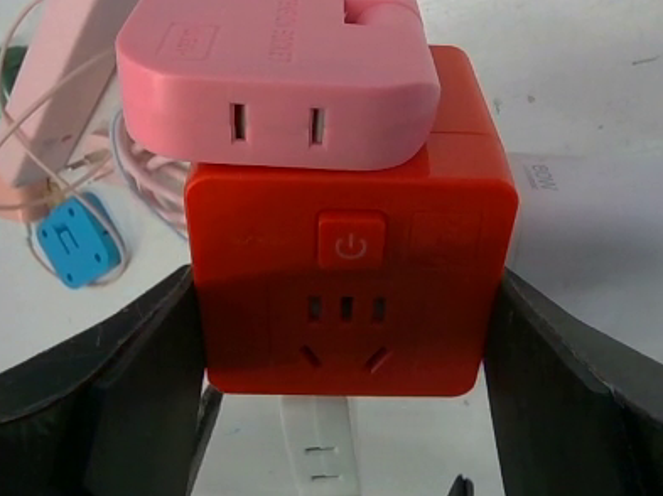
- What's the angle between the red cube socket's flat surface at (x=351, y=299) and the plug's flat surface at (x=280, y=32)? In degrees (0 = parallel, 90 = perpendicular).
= 85°
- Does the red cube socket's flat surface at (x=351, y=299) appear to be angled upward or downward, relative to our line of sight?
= Down
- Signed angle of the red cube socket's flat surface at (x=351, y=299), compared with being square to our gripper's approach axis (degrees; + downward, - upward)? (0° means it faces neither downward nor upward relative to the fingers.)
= -15
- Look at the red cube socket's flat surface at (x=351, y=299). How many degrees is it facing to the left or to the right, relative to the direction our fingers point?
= 1° right
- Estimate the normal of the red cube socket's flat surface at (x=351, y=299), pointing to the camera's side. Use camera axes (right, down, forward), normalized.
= [-0.01, 0.62, -0.78]
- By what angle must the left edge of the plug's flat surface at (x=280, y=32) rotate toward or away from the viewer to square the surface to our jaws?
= Turn it 5° away from the viewer
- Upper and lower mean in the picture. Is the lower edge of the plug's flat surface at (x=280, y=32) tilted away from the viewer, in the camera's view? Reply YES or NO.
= NO
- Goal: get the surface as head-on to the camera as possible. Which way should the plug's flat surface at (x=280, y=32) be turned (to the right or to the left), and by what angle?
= Turn it 4° left
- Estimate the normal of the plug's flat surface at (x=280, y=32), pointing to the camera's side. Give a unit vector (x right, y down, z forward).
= [0.07, -0.72, -0.69]
